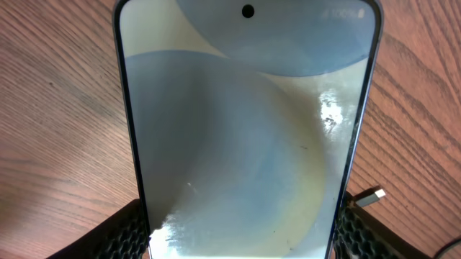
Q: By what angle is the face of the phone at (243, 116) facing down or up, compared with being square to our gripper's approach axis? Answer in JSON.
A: {"direction": "up", "degrees": 6}
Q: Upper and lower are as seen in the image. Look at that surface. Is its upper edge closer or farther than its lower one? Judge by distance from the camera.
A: Closer
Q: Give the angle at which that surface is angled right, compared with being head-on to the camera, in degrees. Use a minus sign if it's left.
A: 3
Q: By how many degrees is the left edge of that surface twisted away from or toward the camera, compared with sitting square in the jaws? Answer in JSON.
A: {"direction": "none", "degrees": 0}
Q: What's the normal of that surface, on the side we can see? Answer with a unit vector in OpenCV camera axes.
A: (-0.01, 0.34, -0.94)
